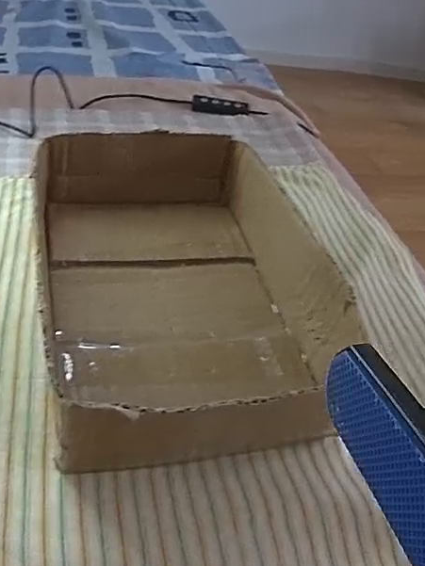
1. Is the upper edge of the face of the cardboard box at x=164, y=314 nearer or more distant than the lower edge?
more distant
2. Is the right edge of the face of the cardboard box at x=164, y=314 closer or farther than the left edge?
farther
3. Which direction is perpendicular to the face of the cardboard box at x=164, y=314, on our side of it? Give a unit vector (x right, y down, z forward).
[0.17, -0.75, -0.64]
